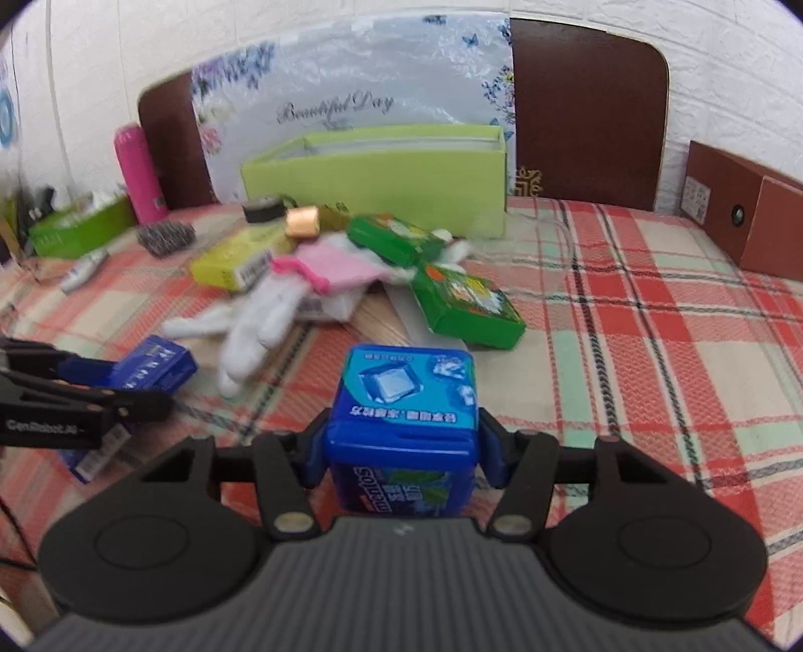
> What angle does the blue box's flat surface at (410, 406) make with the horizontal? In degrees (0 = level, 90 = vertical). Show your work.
Normal (right, down, forward): x=-0.02, y=-0.79, z=-0.61
Up: x=-0.08, y=-0.76, z=-0.65
Result: 5 degrees
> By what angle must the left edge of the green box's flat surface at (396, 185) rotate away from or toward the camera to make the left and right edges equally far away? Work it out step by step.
Normal (right, down, forward): x=-0.23, y=0.65, z=-0.73
Result: Turn it 15 degrees toward the camera
